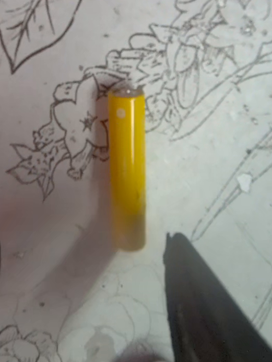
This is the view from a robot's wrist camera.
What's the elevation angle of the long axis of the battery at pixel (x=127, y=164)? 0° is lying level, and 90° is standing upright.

3 degrees

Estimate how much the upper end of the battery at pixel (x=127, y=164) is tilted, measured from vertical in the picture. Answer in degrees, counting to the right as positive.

-1

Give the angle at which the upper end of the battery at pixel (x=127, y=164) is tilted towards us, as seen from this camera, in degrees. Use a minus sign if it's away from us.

28

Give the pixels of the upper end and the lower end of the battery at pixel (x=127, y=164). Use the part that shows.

(x=125, y=87) and (x=129, y=250)

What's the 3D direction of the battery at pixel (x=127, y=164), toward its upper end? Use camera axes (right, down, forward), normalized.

[0.00, -0.87, -0.49]

